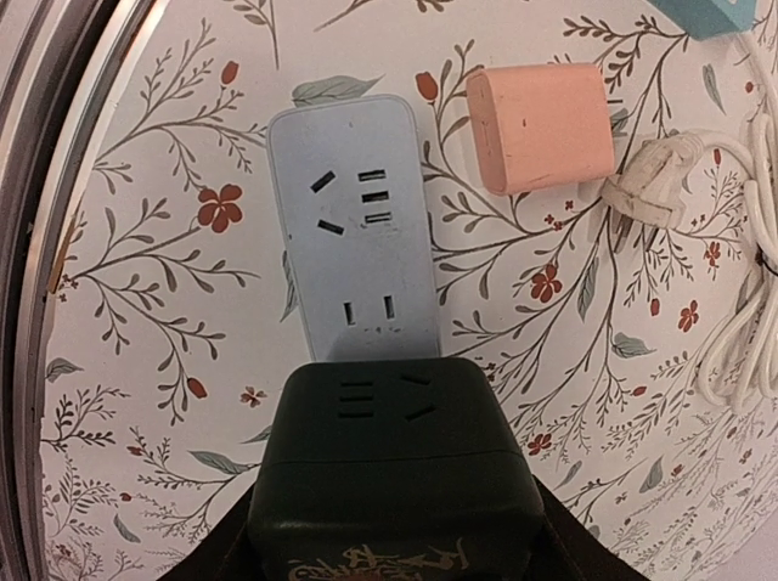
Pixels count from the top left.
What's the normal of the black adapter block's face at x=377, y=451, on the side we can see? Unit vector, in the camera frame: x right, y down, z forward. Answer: x=-0.05, y=-0.93, z=-0.37
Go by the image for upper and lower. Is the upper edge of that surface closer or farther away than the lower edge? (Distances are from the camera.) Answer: farther away
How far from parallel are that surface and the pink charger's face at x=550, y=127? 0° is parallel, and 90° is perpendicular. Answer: 88 deg
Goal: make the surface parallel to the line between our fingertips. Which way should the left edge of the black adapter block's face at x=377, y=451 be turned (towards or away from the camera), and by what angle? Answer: turn it towards the camera by 1 deg
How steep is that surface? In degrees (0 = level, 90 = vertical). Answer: 88 deg
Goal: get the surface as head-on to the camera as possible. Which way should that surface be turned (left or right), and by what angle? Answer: turn it right by 5 deg
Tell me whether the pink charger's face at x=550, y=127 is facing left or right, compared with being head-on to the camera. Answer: right
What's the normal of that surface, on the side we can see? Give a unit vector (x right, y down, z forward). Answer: x=0.10, y=0.34, z=-0.93
